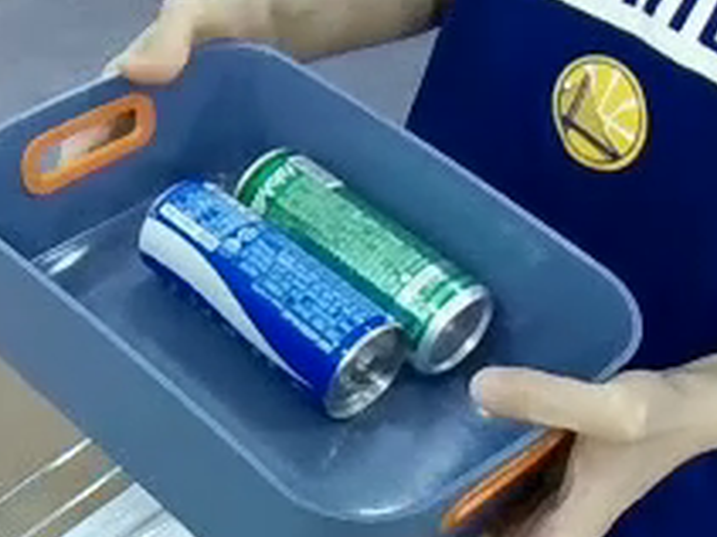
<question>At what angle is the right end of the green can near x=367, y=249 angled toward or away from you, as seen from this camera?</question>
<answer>26 deg toward me</answer>
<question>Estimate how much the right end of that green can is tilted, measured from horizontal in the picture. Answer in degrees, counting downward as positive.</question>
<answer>37</answer>
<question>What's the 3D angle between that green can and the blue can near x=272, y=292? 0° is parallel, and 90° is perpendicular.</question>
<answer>0 deg</answer>
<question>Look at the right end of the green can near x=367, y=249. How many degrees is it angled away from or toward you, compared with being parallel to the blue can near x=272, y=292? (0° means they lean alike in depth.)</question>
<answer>0 deg</answer>
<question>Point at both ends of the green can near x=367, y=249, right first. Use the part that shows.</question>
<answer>x=480, y=338 and x=252, y=164</answer>
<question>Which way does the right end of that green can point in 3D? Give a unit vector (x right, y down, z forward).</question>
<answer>x=0.71, y=0.56, z=-0.43</answer>
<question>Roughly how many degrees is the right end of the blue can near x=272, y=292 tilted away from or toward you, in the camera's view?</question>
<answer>28 deg toward me</answer>
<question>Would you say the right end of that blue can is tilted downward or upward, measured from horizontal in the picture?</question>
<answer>Downward</answer>
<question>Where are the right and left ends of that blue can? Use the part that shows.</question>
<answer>x=388, y=386 and x=154, y=201</answer>
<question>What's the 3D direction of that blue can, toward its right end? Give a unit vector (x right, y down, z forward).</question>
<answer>x=0.71, y=0.56, z=-0.43</answer>
